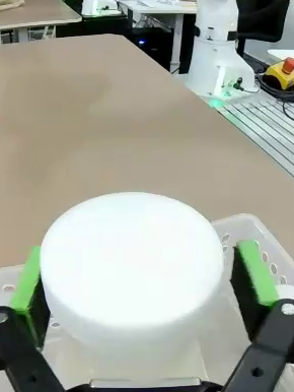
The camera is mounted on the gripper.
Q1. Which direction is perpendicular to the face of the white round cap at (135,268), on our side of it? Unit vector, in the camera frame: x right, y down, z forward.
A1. (-0.02, -0.74, -0.68)

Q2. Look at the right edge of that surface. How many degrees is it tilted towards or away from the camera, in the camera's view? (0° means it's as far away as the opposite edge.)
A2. 3 deg towards.

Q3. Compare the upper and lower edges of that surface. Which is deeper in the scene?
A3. Upper.

